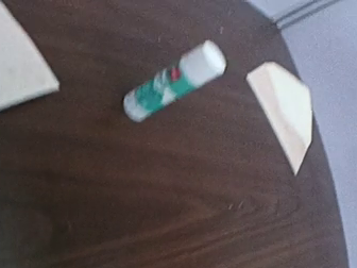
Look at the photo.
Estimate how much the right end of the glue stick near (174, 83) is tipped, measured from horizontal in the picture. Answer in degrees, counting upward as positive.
32
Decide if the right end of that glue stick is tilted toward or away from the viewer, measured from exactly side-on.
toward
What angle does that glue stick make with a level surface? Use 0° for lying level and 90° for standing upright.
86 degrees
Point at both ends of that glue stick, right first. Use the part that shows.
(223, 53) and (126, 114)
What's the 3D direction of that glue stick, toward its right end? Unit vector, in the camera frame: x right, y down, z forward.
(0.76, -0.41, -0.51)
